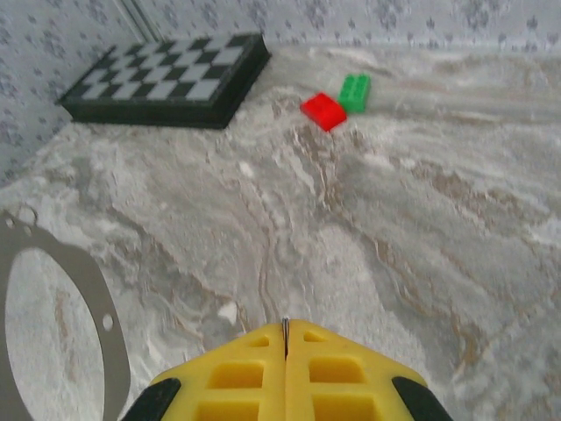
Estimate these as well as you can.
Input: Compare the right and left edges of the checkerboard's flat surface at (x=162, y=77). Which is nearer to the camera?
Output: the right edge
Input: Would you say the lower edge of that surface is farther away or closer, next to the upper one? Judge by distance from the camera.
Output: closer
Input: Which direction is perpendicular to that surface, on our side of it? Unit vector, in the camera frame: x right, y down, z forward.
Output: (-0.29, -0.57, -0.77)
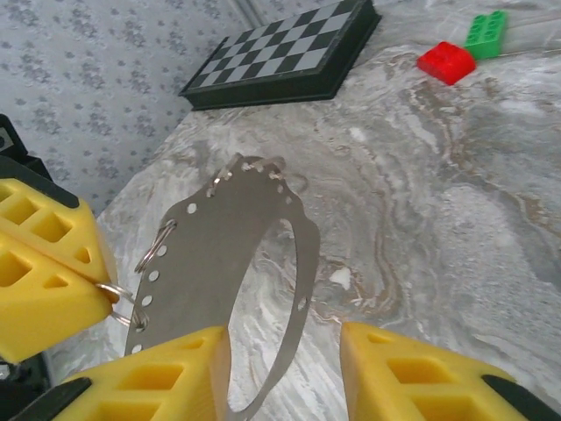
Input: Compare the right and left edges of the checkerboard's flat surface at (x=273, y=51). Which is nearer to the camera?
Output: the right edge
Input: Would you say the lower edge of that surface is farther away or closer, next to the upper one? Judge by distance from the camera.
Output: closer
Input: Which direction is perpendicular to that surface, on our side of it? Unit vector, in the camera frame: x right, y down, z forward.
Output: (-0.51, -0.56, -0.65)
